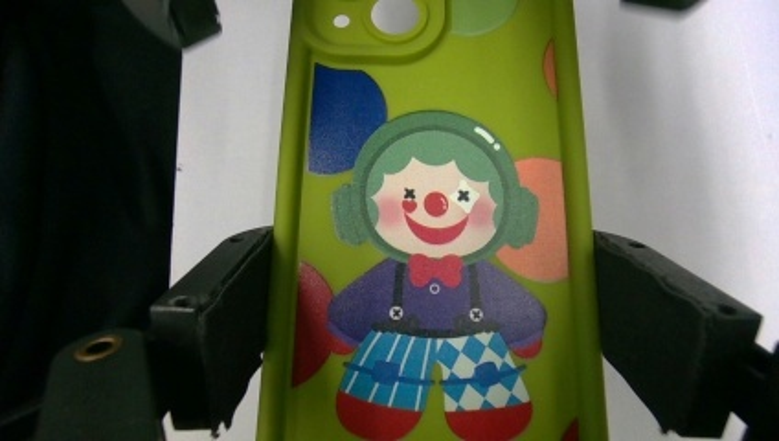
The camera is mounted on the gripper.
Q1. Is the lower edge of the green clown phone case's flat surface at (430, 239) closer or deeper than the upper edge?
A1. Closer

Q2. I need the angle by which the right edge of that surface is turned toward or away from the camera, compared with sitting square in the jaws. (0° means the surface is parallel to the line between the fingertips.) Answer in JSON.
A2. {"direction": "toward", "degrees": 1}

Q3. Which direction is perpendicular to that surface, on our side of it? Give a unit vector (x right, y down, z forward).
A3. x=-0.02, y=-0.20, z=-0.98

